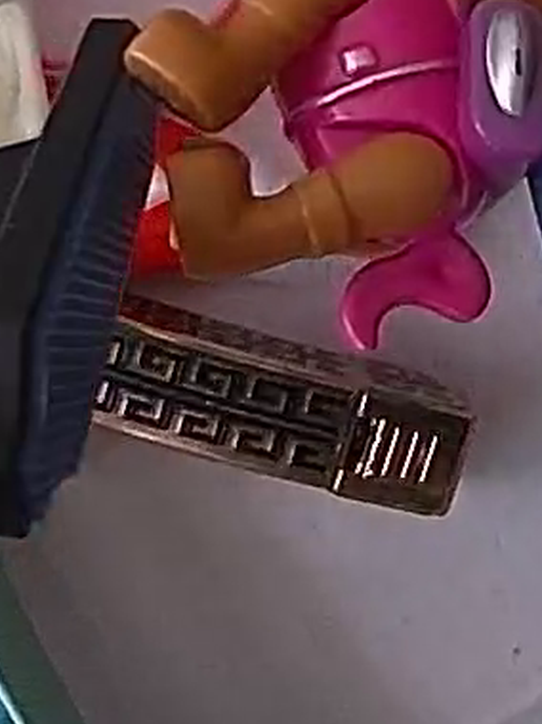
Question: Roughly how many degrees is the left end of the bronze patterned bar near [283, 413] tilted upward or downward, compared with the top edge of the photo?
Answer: up by 18 degrees

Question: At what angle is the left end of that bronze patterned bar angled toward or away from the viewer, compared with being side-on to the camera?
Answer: 0 degrees

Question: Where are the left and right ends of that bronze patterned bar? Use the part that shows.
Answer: [105, 350] and [465, 465]

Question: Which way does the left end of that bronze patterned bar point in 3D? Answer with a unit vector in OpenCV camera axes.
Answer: [-0.95, -0.32, 0.02]

